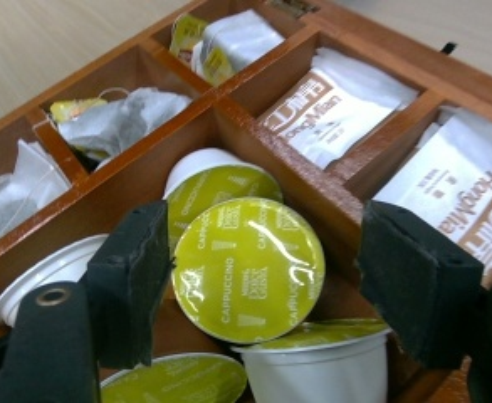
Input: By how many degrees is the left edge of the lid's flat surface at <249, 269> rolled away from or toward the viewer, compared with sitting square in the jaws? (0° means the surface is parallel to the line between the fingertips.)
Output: 7° away.
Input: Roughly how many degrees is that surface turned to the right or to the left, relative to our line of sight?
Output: 5° left.
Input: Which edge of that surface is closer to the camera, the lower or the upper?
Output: Lower.
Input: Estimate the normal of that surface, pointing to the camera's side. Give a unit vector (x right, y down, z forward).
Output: x=-0.09, y=-0.48, z=-0.87
